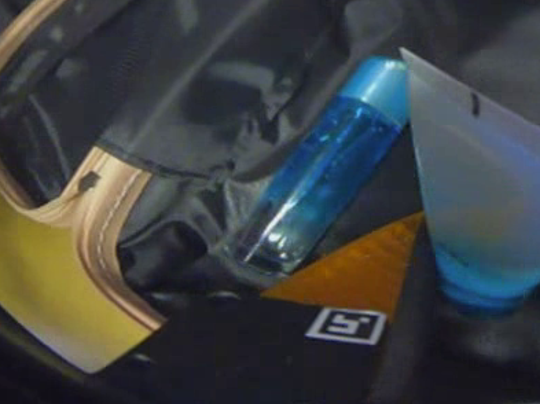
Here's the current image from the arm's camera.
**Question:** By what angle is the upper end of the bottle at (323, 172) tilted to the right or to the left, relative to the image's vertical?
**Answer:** 37 degrees to the right

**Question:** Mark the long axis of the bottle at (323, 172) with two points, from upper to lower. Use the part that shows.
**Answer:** (406, 65) and (244, 280)

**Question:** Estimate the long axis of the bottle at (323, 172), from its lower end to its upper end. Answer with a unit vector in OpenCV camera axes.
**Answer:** (0.56, -0.82, -0.09)

